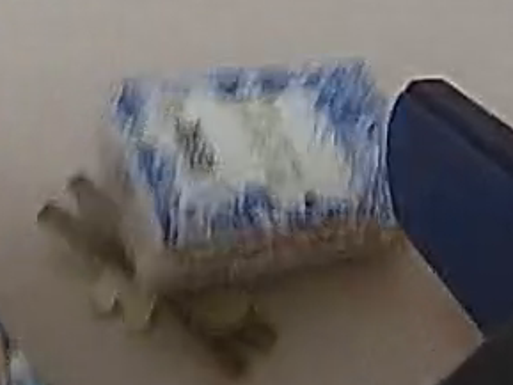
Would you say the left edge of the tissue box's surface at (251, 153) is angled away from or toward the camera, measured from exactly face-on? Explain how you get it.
Normal (right, down, forward): (0.17, -0.59, -0.79)
Result: toward
